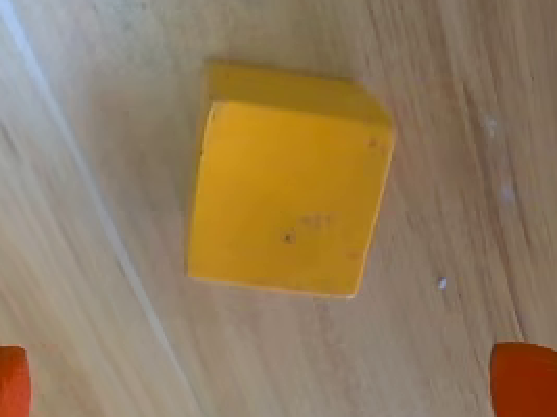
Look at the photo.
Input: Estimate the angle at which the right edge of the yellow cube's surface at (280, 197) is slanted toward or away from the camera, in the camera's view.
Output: 5 deg away
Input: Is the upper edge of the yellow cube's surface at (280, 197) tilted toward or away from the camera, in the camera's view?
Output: toward
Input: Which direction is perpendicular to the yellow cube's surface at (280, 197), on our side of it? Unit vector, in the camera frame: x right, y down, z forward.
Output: [0.08, 0.36, -0.93]
